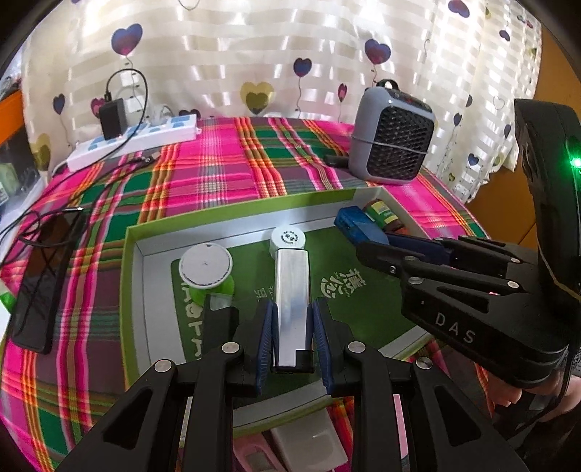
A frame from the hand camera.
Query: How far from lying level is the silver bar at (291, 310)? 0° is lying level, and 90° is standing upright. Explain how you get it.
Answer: Ends: upper (291, 248); lower (292, 371)
Axis, lower to upper (right, down, forward): [-0.01, -0.76, 0.65]
Up: [0.14, -0.68, -0.72]
Result: 2 degrees.
